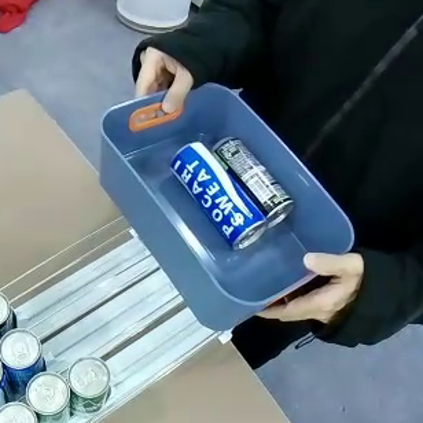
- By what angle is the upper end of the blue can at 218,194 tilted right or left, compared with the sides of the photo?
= Left by 38 degrees.
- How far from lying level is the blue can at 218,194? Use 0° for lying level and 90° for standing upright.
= 1 degree.
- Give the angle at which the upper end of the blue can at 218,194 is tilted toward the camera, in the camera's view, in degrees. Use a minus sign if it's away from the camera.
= -21
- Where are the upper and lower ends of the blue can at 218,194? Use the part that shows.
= 181,148 and 253,241
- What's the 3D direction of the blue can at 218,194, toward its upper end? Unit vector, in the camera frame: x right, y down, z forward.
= x=-0.57, y=-0.75, z=0.33
